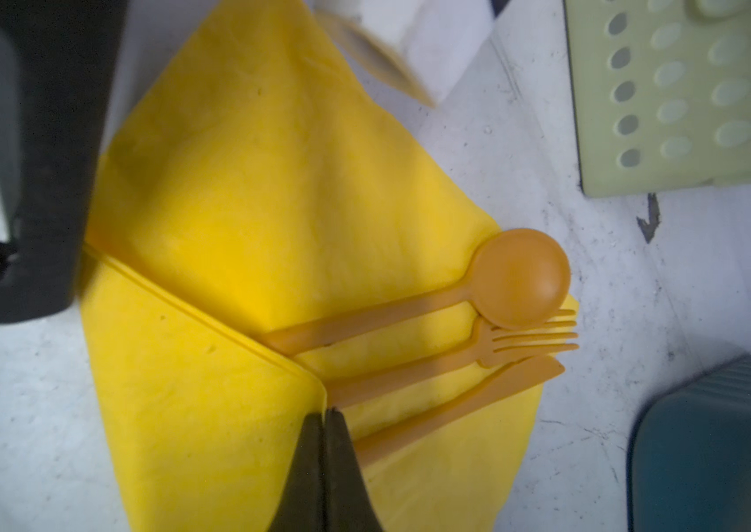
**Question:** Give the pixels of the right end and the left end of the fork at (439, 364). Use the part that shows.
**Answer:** (577, 325) and (326, 396)

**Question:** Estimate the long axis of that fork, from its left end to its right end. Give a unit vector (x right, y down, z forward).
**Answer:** (0.85, -0.10, 0.51)

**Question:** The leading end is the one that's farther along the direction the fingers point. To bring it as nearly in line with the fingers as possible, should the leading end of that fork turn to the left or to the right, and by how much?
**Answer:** turn it 70° to the left

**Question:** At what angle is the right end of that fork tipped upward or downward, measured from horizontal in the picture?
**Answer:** 16° upward

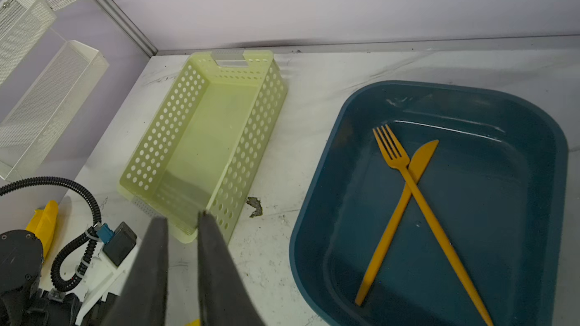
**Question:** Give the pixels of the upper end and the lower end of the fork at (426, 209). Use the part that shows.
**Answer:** (379, 126) and (491, 325)

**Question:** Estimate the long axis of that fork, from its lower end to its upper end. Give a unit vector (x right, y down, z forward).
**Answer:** (-0.18, -0.85, 0.49)

